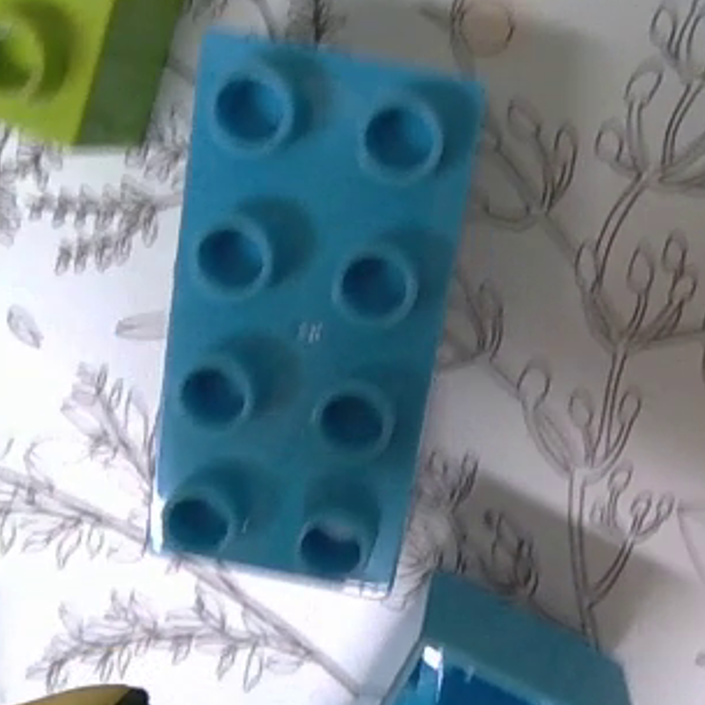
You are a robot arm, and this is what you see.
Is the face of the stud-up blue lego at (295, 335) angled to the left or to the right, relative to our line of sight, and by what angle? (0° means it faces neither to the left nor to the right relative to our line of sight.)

Left by 12 degrees

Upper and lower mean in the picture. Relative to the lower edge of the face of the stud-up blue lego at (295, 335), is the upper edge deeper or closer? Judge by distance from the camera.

Closer

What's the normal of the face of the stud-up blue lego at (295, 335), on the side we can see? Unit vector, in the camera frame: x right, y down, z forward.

[-0.15, 0.22, -0.97]

